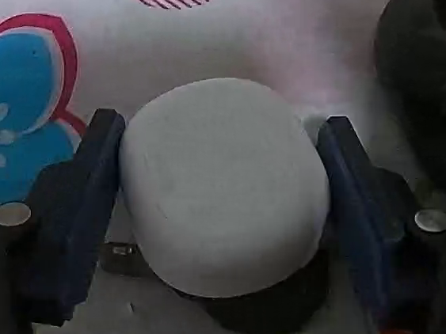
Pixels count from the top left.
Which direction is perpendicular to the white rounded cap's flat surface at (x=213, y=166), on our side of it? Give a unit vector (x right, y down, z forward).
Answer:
(-0.07, -0.46, -0.89)
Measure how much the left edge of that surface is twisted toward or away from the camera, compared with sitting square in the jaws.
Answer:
5 degrees away
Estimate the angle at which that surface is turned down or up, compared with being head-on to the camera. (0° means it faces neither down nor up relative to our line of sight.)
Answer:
27 degrees up
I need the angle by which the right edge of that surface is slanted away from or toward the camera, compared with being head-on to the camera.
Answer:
5 degrees toward
